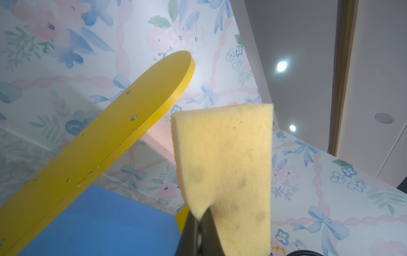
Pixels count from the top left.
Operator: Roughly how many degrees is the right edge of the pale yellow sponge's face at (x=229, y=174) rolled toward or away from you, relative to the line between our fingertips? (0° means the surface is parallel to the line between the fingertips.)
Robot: away from me by 17 deg
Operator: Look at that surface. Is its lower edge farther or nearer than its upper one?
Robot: farther
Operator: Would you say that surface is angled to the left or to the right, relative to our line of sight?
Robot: to the right
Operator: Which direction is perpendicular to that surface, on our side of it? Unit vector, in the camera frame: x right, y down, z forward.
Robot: x=0.33, y=0.13, z=-0.93
